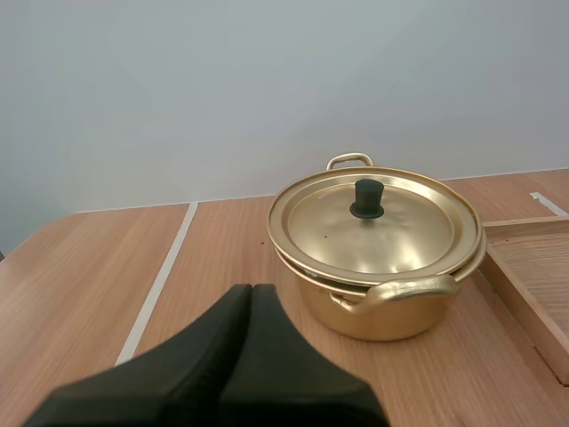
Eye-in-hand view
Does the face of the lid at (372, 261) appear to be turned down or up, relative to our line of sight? up
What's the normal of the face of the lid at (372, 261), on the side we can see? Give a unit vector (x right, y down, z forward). (-0.08, -0.85, -0.51)
